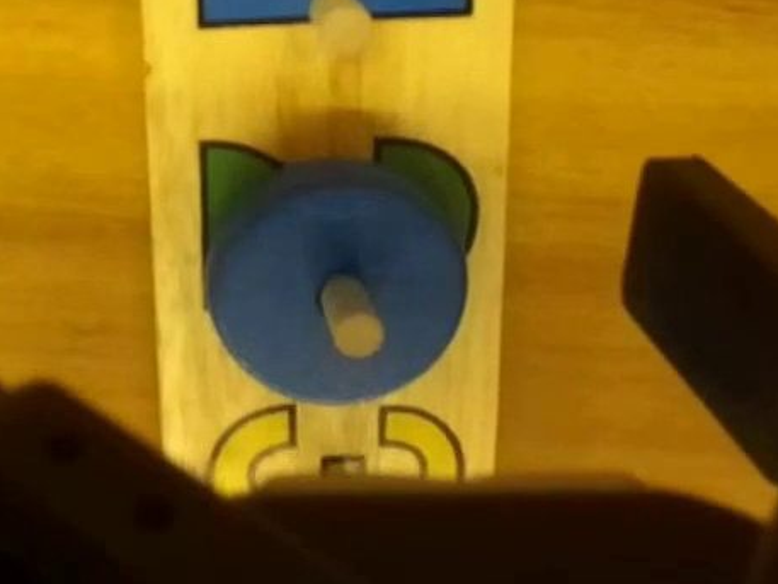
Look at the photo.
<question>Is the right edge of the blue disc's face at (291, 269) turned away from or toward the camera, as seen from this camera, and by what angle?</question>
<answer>7 degrees away from the camera.</answer>
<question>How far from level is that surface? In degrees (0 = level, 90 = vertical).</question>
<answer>2 degrees.</answer>
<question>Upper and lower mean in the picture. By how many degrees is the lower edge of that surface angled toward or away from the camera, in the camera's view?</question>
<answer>25 degrees away from the camera.</answer>
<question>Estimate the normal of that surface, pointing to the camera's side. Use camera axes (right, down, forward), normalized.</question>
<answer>x=0.17, y=0.44, z=-0.88</answer>
